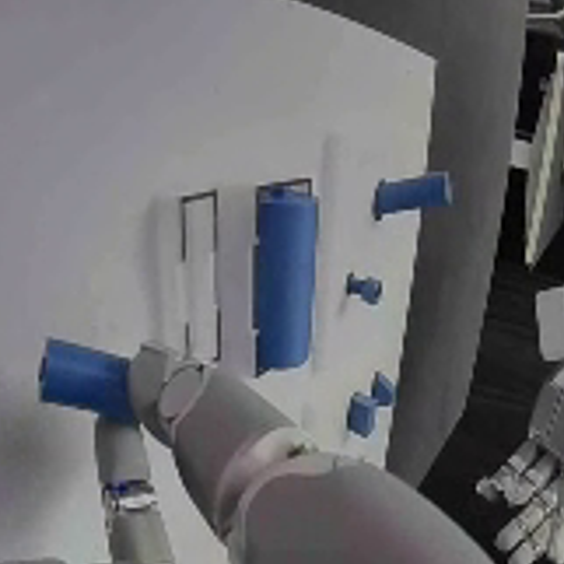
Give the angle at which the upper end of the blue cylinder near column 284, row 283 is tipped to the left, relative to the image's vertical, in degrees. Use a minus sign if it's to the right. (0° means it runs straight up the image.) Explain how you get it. Ends: upper column 289, row 189; lower column 277, row 374
Result: -4
